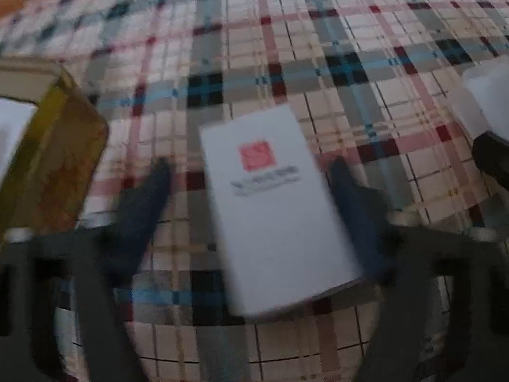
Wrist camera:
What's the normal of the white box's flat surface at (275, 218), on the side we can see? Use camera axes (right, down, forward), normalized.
[-0.11, -0.33, -0.94]
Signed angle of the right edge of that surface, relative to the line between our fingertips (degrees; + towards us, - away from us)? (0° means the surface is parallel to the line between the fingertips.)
8
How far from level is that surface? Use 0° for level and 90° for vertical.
1°
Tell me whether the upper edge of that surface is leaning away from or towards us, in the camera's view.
away from us
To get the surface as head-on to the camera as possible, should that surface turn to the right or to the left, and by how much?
turn it 3° to the right
